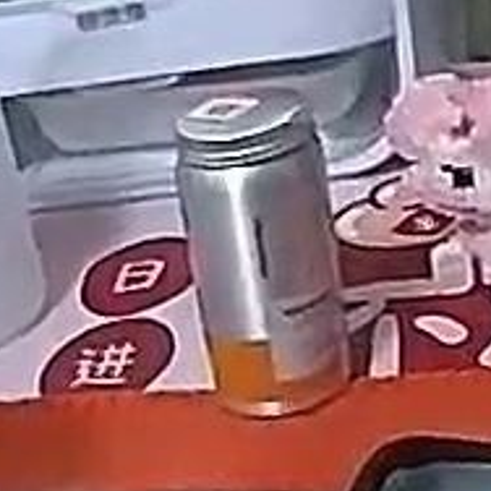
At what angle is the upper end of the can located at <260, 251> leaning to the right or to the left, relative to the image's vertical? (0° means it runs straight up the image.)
9 degrees to the left
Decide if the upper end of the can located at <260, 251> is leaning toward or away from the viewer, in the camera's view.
toward the viewer
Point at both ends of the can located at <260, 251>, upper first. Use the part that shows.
<238, 91> and <286, 411>
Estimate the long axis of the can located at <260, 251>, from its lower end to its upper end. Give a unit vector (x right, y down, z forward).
[-0.16, -0.92, -0.37]
